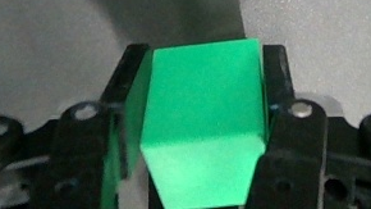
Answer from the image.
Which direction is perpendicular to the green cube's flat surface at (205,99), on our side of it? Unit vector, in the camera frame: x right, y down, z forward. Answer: x=-0.14, y=-0.58, z=-0.80
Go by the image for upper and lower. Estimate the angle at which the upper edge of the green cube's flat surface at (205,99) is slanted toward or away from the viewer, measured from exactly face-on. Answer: 36° away
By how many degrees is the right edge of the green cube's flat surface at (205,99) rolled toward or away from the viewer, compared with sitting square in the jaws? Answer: 3° toward
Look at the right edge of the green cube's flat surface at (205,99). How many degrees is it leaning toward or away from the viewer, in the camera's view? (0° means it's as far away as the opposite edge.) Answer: 8° toward
